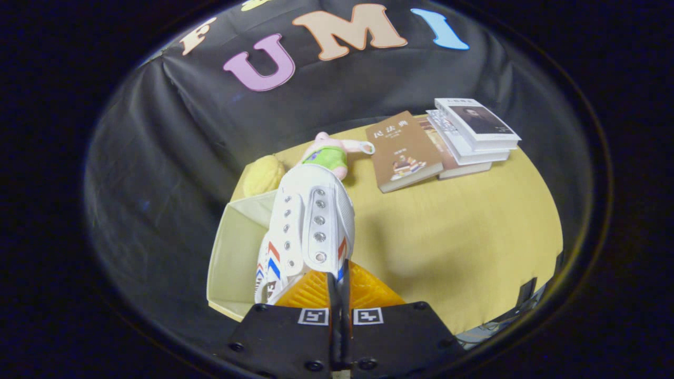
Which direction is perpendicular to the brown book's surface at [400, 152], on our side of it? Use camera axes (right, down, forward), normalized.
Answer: x=-0.58, y=-0.49, z=-0.66
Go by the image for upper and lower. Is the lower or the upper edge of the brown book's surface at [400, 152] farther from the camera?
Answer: upper
